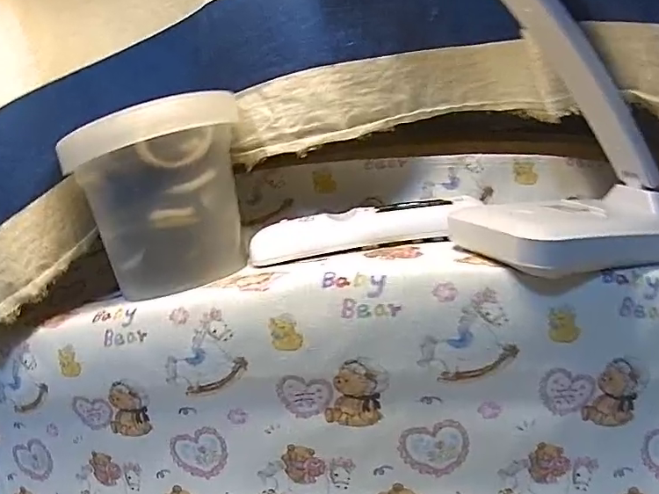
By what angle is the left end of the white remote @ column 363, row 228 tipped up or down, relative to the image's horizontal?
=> down by 9 degrees
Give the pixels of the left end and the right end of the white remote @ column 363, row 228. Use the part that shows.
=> column 245, row 251 and column 483, row 213
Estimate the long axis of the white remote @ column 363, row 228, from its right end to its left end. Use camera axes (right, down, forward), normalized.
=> [-0.98, 0.19, 0.04]
